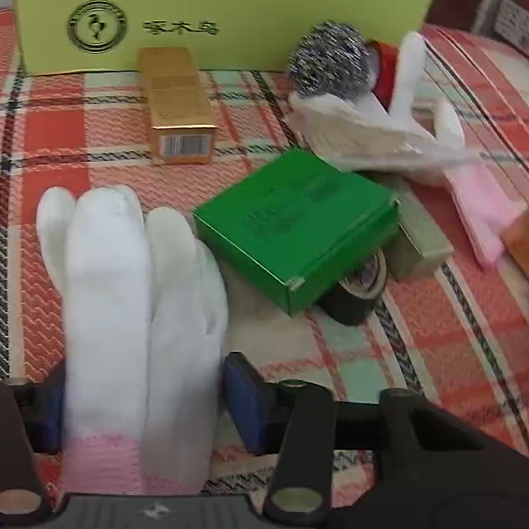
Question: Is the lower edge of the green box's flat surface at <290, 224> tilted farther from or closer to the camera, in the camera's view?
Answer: Closer

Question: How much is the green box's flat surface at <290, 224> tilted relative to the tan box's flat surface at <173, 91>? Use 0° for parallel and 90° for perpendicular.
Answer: 19°

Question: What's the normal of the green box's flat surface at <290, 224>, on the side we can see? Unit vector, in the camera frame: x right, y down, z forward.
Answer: x=-0.13, y=-0.63, z=-0.77

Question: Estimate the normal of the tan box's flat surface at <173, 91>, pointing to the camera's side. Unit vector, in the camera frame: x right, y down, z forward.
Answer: x=0.20, y=-0.60, z=-0.78

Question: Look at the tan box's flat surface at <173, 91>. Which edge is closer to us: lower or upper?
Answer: Lower

